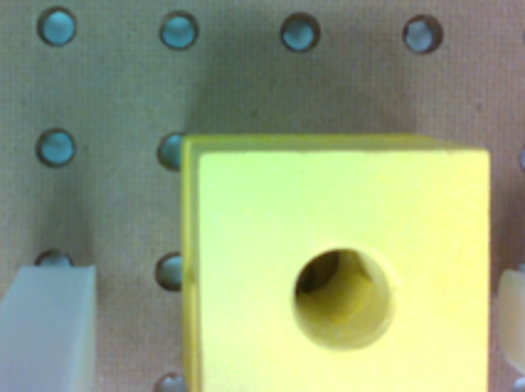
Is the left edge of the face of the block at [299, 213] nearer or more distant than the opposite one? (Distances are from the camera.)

nearer

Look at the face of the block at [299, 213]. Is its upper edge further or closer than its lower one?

closer

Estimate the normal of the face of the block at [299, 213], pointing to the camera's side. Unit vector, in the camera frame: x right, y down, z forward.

(0.19, 0.16, -0.97)

